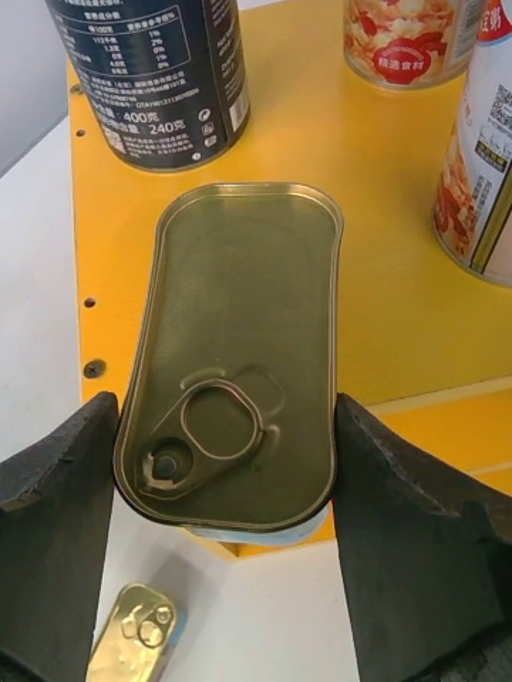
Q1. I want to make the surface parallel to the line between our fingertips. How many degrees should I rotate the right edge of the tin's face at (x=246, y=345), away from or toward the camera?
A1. Turn it away from the camera by 6°

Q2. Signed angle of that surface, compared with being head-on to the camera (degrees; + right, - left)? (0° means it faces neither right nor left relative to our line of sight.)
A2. -4

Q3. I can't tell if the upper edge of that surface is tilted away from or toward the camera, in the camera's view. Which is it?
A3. Away from the camera

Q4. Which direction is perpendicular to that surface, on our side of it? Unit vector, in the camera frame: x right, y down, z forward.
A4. (-0.05, -0.44, -0.89)

